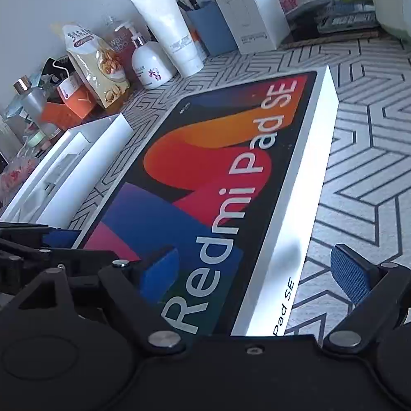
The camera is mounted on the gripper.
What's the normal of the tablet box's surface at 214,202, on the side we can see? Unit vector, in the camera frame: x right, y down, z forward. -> [-0.47, -0.62, -0.63]
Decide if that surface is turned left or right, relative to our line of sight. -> left
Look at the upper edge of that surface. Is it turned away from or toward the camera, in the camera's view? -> away
